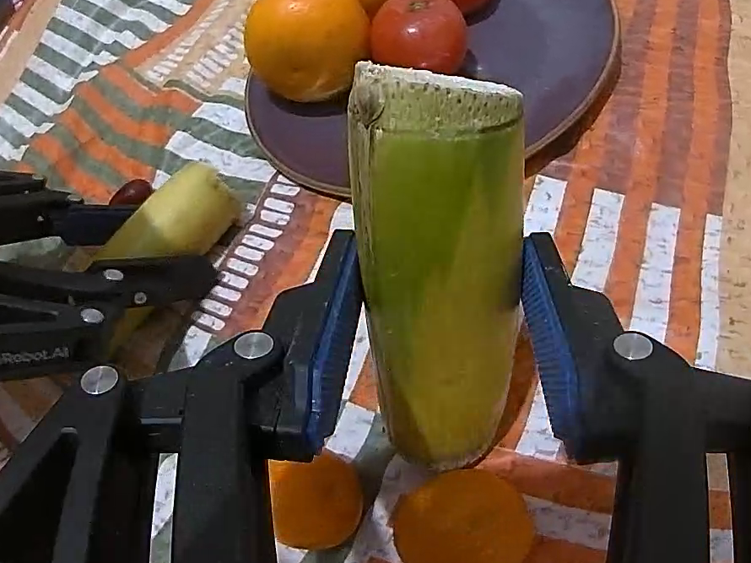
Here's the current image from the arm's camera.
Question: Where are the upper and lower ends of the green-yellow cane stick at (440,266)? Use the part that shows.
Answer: (435,60) and (445,470)

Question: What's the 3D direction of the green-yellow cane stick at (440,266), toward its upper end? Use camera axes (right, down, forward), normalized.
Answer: (-0.08, -0.82, -0.57)

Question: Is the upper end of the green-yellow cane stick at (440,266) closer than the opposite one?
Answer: Yes.

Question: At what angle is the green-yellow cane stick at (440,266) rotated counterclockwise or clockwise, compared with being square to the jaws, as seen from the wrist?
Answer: 2° counterclockwise.

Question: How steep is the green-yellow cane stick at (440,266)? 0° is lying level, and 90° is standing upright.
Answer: 53°.

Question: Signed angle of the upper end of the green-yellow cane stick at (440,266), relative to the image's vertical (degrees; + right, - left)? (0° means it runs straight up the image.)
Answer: -1

